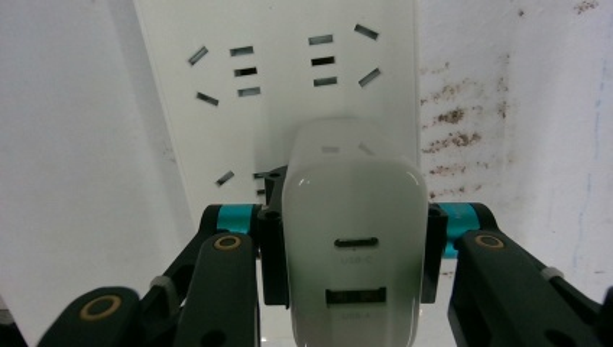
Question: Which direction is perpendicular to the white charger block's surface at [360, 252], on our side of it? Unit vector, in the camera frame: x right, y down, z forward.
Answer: [0.02, 0.31, -0.95]

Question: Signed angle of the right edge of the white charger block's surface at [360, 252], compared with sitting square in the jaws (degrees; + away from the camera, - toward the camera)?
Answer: 1

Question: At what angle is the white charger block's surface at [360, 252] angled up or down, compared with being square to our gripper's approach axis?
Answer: 0 deg

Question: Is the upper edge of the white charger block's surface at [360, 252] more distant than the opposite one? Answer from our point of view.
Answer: no

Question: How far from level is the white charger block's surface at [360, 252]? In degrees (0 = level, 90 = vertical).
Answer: 3 deg

